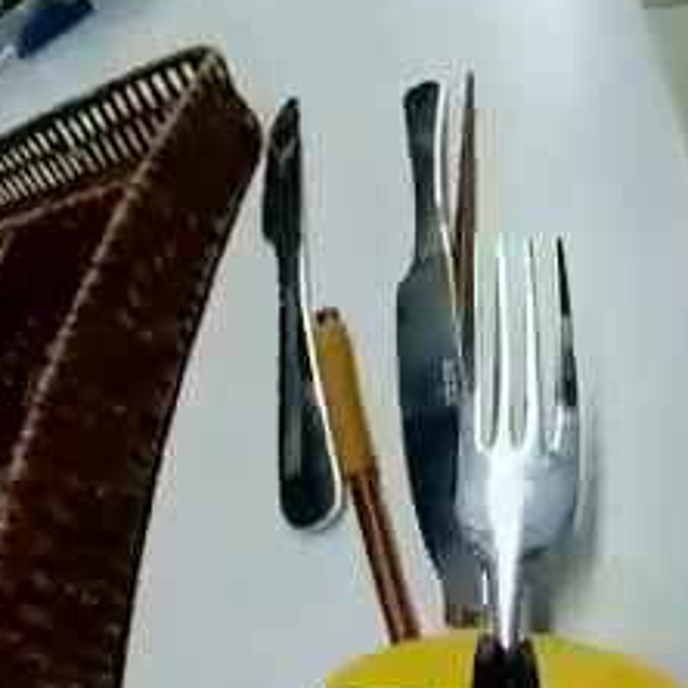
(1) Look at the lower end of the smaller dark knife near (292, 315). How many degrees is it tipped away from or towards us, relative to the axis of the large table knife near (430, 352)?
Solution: 3° towards us
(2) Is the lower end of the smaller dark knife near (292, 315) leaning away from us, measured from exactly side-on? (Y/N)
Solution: N
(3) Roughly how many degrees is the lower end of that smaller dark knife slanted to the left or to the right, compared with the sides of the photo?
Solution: 5° to the right
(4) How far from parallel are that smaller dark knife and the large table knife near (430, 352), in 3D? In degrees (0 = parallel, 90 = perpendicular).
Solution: 11°
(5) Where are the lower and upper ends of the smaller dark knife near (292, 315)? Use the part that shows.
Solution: (320, 528) and (281, 101)
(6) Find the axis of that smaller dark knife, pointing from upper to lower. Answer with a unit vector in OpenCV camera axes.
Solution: [0.13, 0.75, -0.65]
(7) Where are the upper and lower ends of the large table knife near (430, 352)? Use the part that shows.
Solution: (426, 82) and (445, 623)
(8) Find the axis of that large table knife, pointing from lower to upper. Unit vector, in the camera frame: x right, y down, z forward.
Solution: [0.06, -0.78, 0.63]
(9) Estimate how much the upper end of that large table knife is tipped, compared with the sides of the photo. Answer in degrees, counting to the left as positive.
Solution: 2
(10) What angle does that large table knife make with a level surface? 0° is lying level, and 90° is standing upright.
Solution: 2°
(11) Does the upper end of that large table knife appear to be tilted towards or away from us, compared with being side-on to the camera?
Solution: away from us
